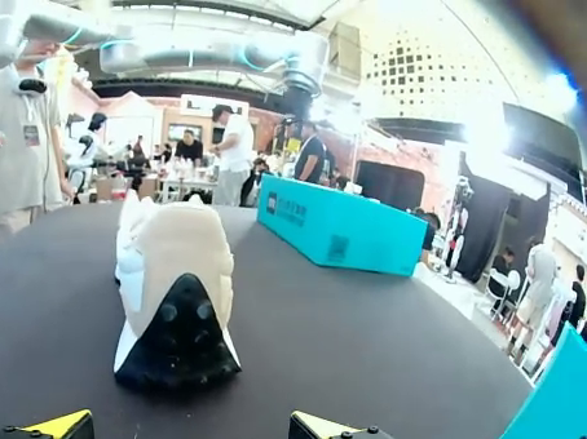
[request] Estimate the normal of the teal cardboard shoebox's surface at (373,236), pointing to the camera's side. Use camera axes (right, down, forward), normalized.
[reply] [0.43, 0.23, -0.87]
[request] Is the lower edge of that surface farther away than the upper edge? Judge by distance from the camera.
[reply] Yes
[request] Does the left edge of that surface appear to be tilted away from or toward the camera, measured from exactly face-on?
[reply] Toward
